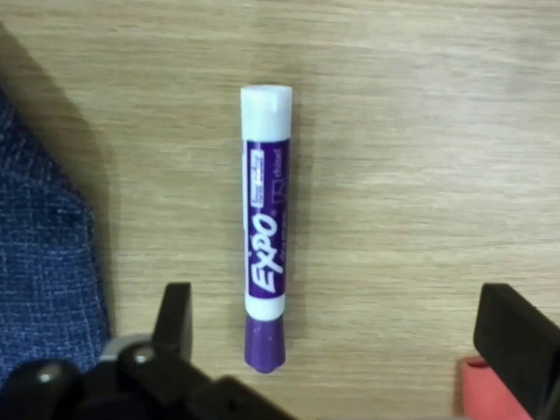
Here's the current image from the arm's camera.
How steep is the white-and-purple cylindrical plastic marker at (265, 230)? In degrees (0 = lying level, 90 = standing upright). 1 degree.
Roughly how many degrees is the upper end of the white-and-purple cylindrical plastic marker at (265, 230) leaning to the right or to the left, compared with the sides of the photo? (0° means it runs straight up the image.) 0 degrees.
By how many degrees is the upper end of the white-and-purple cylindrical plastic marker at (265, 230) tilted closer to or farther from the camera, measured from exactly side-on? Closer to the camera by 23 degrees.
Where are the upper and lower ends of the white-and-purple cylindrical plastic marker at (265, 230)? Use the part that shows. (265, 85) and (266, 372)
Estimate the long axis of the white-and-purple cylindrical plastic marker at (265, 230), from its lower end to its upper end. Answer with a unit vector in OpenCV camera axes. [0.01, -0.94, -0.33]
